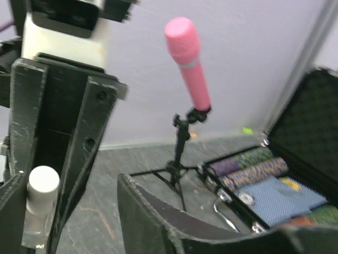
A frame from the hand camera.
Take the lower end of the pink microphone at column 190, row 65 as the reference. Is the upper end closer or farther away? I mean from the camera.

Closer.

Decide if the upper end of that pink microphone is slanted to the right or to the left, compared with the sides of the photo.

Left.

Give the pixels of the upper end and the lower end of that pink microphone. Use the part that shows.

column 176, row 17 and column 204, row 111

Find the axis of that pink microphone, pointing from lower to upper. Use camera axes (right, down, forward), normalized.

x=-0.25, y=-0.46, z=-0.85

